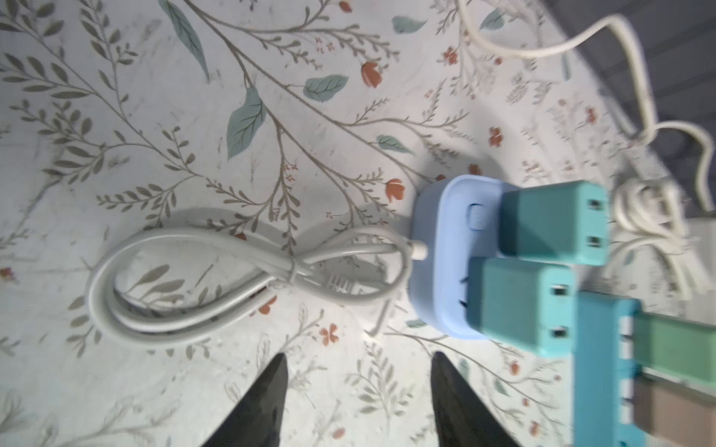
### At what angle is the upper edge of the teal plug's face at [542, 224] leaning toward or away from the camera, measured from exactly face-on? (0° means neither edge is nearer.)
7 deg away

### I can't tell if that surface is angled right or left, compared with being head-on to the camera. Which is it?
left

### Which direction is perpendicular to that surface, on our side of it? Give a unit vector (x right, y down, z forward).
(-0.91, -0.10, -0.40)

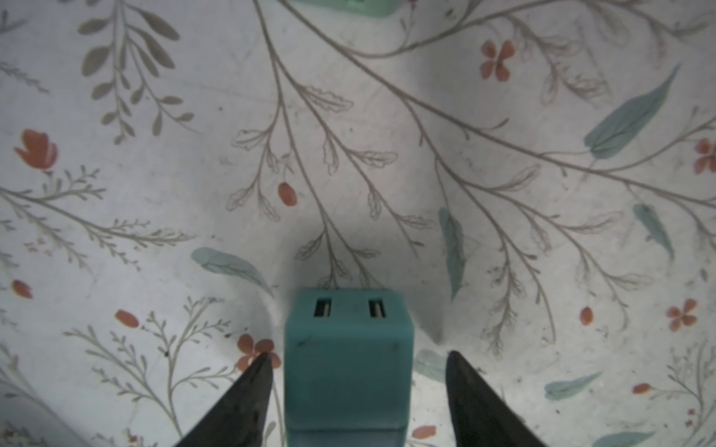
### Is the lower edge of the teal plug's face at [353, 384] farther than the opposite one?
yes

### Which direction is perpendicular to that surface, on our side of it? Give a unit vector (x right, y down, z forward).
(0.06, 0.10, -0.99)

